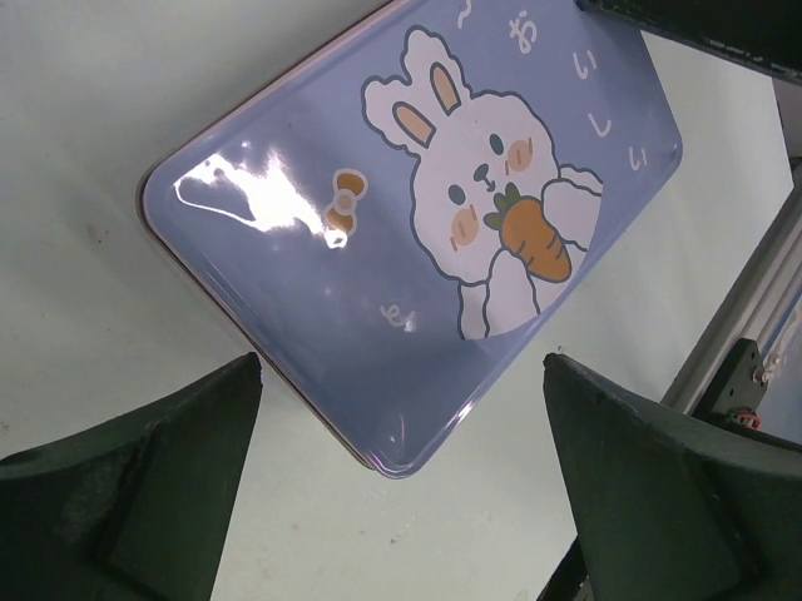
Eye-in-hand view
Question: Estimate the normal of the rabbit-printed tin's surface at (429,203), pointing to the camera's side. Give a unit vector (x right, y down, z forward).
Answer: x=0.47, y=0.09, z=-0.88

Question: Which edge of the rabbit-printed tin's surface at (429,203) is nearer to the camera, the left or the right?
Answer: Left.

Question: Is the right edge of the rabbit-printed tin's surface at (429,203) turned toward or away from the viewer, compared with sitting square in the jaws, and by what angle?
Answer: Away by 29 deg.

